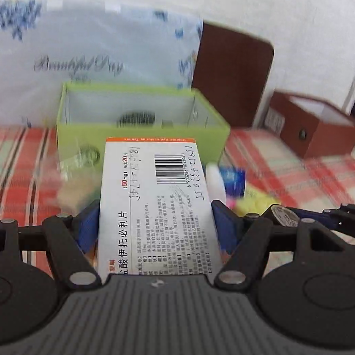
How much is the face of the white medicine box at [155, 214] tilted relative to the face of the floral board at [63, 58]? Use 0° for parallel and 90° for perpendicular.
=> 82°.
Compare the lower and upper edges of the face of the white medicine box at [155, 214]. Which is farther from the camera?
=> Upper.
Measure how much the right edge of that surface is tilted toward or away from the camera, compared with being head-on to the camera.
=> 4° away.
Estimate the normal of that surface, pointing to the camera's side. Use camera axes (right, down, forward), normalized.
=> (0.12, -0.66, -0.74)
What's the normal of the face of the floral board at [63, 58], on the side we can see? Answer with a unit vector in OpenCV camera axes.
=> (0.34, 0.64, -0.69)
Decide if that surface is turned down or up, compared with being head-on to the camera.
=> Down.
